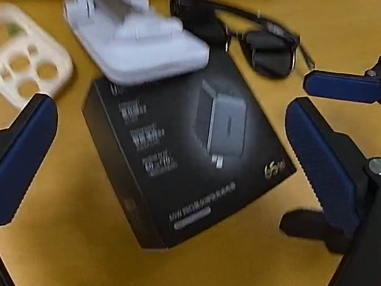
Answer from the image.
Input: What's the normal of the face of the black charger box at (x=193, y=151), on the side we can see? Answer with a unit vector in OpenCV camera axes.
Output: (0.40, -0.28, -0.87)
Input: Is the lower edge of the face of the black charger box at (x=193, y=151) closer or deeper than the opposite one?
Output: Closer
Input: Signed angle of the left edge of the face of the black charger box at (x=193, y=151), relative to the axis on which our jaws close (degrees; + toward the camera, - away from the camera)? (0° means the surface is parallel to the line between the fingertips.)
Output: 19
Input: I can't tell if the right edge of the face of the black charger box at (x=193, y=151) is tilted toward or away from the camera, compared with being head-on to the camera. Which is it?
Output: Away
